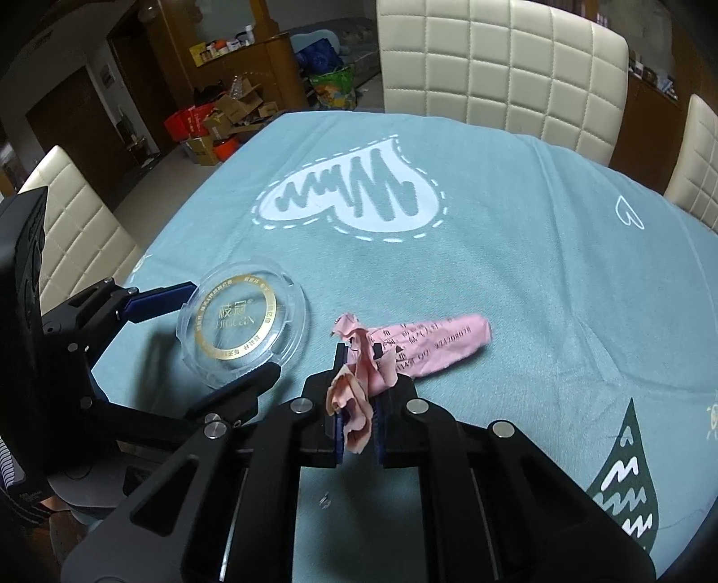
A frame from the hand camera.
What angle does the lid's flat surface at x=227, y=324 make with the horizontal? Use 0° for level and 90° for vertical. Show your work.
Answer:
Normal (right, down, forward): x=-0.13, y=-0.52, z=-0.84
Up: x=-0.14, y=-0.52, z=-0.85
Result: 1°
